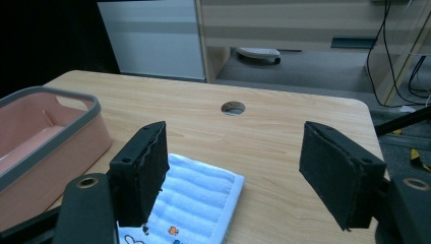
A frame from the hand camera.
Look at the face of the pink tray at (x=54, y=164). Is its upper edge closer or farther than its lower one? closer
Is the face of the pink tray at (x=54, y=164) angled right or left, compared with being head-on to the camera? right
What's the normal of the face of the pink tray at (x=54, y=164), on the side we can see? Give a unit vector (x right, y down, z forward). (0.93, 0.25, -0.27)
